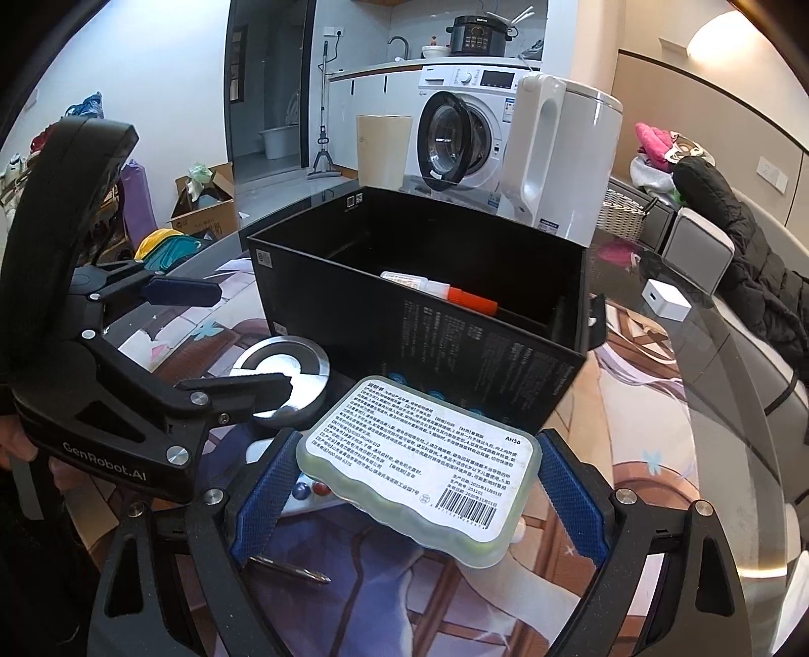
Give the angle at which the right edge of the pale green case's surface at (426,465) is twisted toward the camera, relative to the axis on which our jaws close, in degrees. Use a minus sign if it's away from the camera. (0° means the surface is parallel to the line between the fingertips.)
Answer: 0
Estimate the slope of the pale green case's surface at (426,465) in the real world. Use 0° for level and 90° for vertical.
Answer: 8 degrees
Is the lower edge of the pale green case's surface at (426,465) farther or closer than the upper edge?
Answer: closer
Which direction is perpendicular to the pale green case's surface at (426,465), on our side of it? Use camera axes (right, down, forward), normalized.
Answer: [-0.03, -0.83, -0.56]
